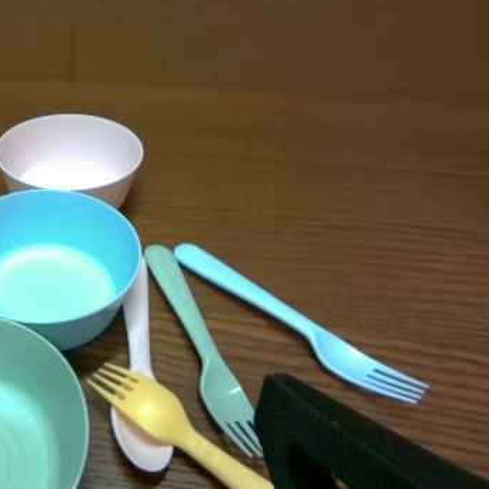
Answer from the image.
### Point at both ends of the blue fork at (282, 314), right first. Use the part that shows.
(415, 404) and (179, 244)

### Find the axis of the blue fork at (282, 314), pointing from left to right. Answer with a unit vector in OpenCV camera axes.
(0.79, 0.52, -0.32)

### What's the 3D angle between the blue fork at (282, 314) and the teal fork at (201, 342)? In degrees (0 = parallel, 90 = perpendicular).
30°.

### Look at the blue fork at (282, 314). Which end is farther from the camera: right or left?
The left end.

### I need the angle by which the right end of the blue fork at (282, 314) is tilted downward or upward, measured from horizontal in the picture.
Downward by 34°.

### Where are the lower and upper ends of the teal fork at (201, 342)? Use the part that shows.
(253, 457) and (155, 243)

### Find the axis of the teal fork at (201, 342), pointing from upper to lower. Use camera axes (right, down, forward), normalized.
(0.41, 0.64, -0.65)

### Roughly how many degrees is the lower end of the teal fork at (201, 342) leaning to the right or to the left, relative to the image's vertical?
To the right by 25°.

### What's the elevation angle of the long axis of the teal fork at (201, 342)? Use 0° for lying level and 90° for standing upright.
1°.

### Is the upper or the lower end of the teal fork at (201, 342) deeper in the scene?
The upper end.

